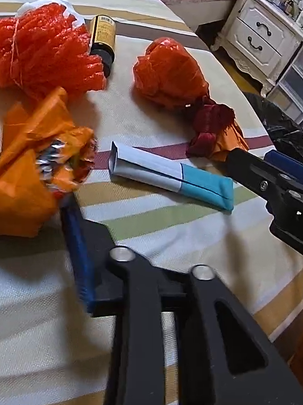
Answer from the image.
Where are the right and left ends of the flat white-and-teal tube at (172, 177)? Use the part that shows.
(236, 197) and (107, 156)

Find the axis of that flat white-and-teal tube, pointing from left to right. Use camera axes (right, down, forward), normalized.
(0.84, 0.24, 0.48)

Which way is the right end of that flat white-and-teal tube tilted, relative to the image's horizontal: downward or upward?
downward

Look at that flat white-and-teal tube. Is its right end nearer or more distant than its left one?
more distant

